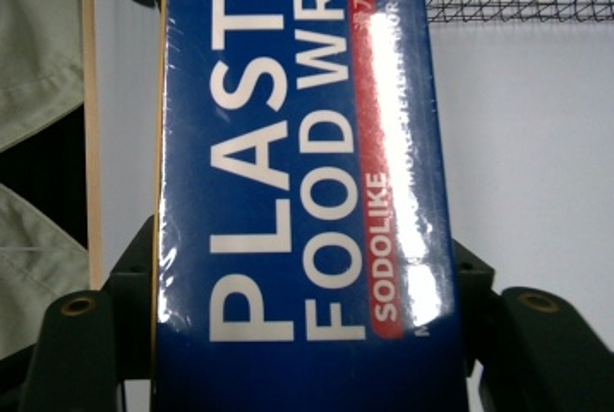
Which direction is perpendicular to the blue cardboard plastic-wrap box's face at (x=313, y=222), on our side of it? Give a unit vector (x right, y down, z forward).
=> [0.14, -0.18, -0.97]
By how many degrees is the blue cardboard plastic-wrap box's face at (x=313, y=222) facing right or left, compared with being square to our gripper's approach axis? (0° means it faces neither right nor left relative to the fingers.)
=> Left by 1°.
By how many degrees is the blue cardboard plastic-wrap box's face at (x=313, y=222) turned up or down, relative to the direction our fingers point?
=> Up by 28°.
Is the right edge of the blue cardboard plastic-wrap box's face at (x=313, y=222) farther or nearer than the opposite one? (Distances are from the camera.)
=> Farther.
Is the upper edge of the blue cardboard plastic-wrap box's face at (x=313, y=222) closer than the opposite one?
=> Nope.
